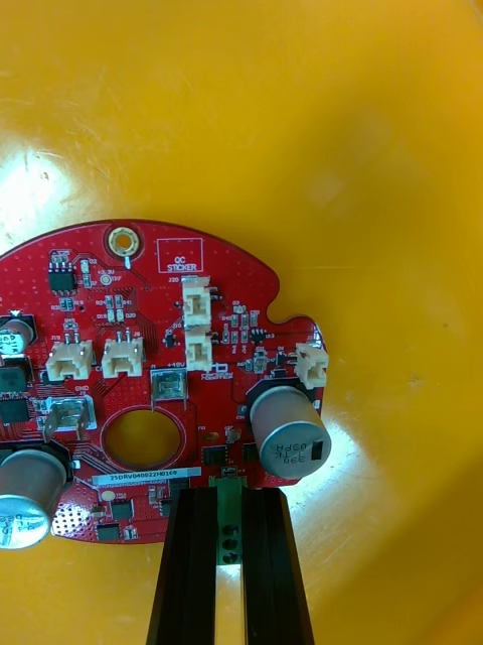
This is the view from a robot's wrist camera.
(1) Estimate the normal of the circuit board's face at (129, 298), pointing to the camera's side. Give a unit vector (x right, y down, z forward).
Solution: [0.17, 0.40, -0.90]
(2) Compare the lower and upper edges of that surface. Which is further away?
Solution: Lower.
